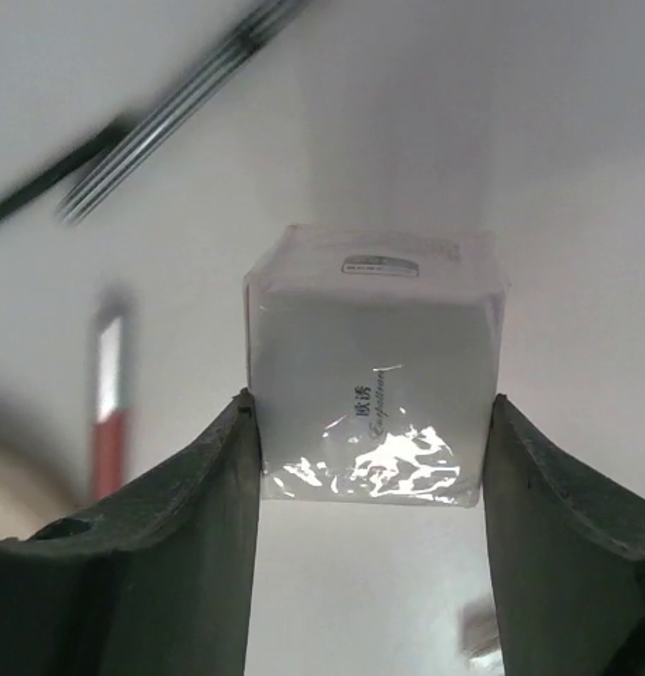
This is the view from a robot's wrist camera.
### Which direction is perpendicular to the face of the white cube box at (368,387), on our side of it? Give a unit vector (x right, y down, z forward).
[-0.08, 0.35, -0.94]

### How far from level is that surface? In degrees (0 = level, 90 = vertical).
9 deg

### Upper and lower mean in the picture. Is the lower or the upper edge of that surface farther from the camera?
the lower edge

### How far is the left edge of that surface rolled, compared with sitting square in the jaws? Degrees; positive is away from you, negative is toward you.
-1

